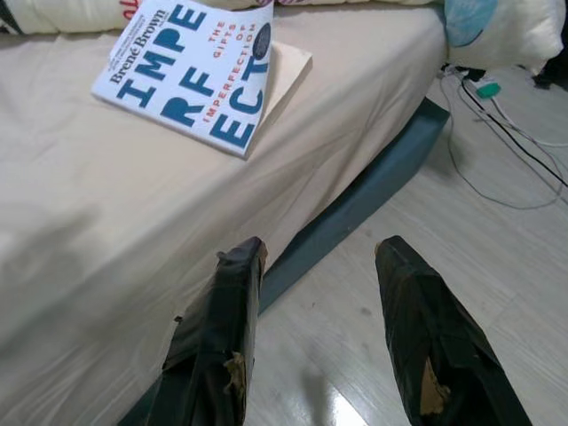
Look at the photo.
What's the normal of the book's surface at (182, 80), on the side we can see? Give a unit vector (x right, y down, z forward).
x=-0.15, y=-0.28, z=-0.95

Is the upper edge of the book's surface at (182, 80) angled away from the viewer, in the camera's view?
Yes

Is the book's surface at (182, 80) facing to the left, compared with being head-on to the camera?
Yes

